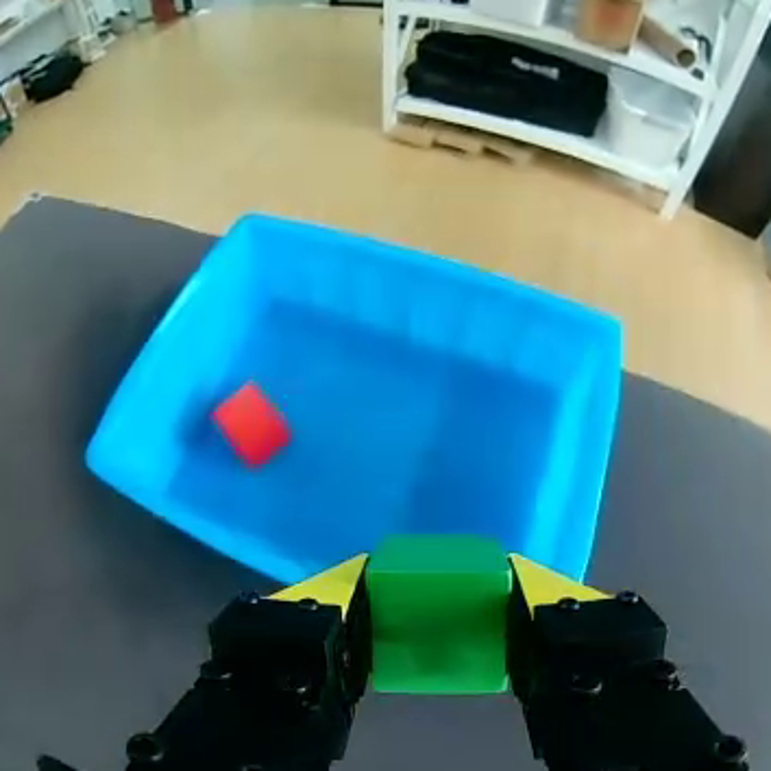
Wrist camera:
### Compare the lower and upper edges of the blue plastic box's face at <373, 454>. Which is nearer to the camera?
Lower

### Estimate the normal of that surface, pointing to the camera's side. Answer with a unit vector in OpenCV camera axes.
x=-0.04, y=-0.46, z=-0.89

